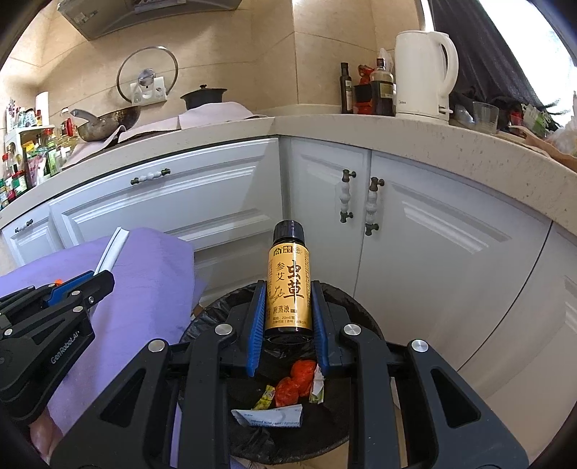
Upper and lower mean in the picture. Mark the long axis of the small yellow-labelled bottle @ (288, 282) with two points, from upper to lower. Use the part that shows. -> (287, 220) and (289, 344)
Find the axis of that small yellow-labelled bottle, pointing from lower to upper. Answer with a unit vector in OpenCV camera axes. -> [-0.01, -0.75, 0.66]
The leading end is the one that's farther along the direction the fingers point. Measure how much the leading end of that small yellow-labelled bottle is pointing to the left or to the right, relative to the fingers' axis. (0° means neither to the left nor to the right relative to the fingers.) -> 1 degree left
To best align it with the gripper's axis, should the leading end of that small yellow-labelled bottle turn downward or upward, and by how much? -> turn it 34 degrees down
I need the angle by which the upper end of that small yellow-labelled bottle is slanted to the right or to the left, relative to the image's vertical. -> 1 degree left
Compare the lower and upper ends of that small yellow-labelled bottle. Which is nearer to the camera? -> lower
